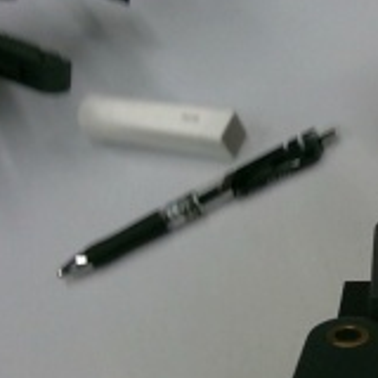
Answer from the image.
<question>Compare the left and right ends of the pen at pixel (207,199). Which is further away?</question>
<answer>the left end</answer>
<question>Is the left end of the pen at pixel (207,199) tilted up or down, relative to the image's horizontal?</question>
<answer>down</answer>
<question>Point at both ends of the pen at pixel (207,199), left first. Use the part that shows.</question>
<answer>(57,275) and (336,134)</answer>
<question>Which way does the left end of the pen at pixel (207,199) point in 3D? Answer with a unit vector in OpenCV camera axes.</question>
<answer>x=-0.86, y=0.47, z=0.18</answer>
